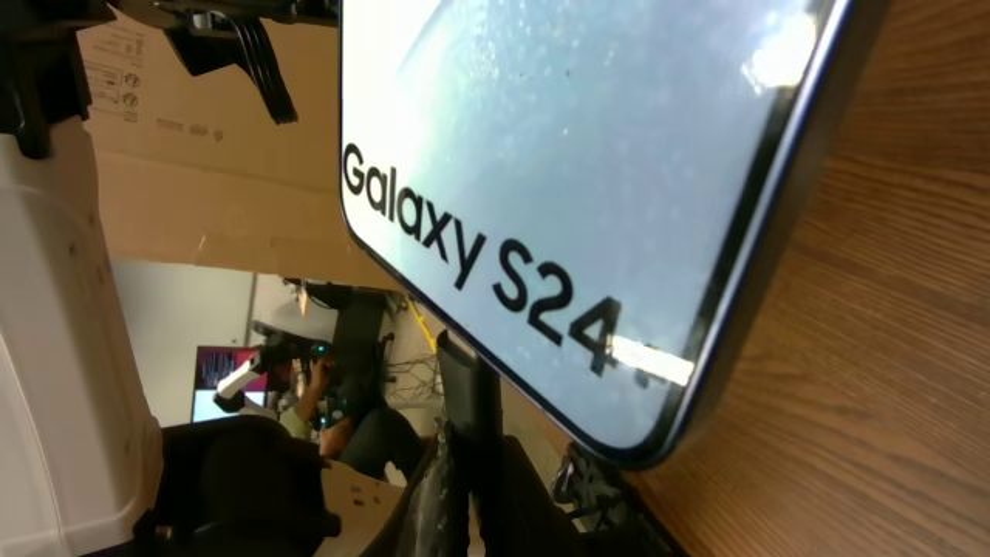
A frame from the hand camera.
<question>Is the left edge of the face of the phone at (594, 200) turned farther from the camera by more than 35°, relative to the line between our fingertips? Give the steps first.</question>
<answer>Normal (right, down, forward): [-0.76, 0.15, -0.64]
Line between the fingertips: [1.00, 0.01, 0.00]
Result: yep</answer>
